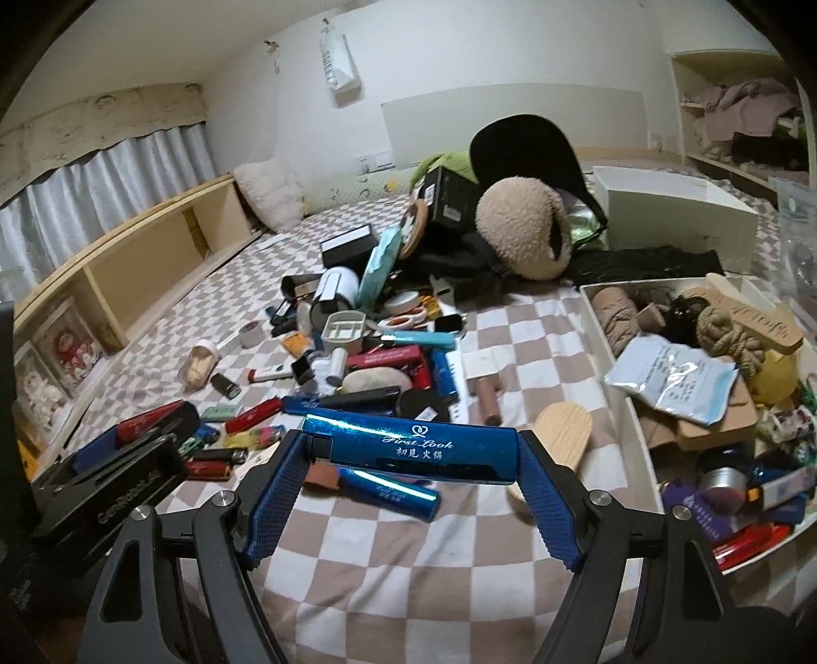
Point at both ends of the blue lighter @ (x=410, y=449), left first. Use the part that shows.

(x=300, y=430) and (x=521, y=459)

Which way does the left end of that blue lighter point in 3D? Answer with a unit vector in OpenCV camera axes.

(-0.99, -0.11, 0.09)

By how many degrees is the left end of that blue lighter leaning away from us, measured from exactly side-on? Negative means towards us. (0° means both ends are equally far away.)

3

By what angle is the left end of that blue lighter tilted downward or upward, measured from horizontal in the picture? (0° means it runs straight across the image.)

upward by 7°

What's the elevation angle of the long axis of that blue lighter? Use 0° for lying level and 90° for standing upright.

14°

